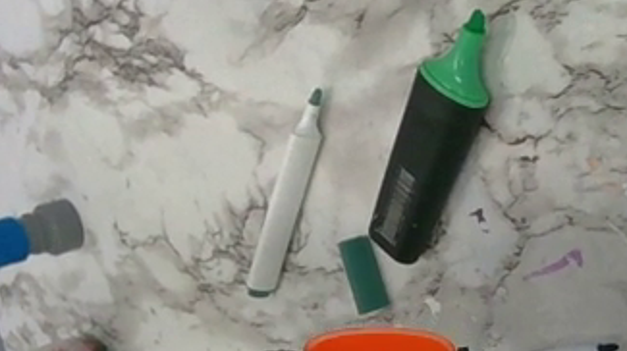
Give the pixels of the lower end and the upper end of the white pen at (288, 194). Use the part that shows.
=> (257, 297) and (320, 90)
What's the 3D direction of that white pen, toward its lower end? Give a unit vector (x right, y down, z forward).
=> (-0.26, 0.79, 0.56)
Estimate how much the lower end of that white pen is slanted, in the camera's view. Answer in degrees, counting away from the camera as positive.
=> 36
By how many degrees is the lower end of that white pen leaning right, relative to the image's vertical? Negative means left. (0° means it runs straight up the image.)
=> -17
